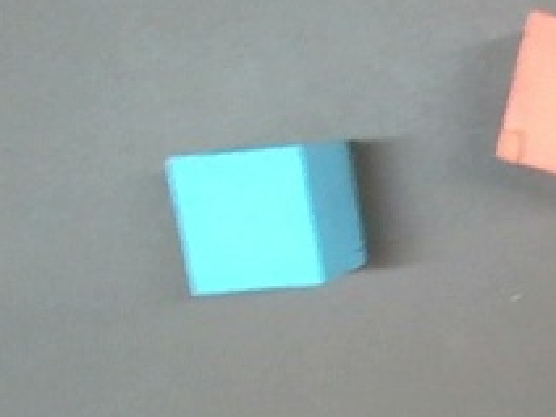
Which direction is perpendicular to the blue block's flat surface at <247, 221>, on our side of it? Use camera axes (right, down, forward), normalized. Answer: x=-0.37, y=0.10, z=-0.92
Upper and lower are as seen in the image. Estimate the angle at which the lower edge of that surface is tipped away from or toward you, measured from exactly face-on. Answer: 7 degrees away
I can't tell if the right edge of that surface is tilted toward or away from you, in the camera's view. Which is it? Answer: Toward
